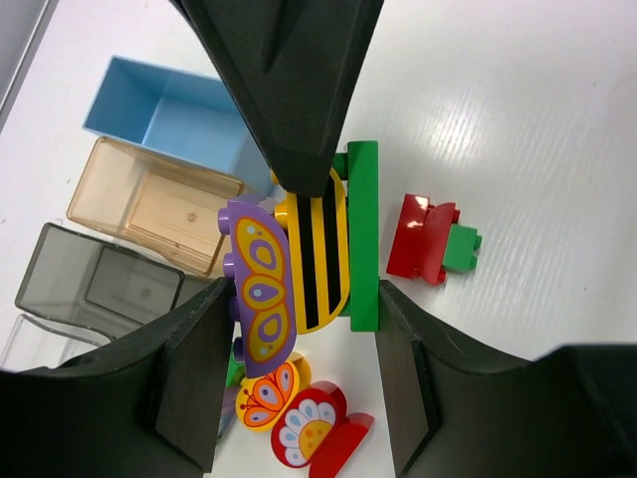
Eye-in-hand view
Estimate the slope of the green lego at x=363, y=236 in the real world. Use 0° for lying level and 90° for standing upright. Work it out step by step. Ends: upper x=363, y=141; lower x=363, y=331
Axis, lower to upper (right, down, forward): [-0.02, -0.99, -0.15]
Up: [-0.28, -0.17, -0.95]
Result: 18°.
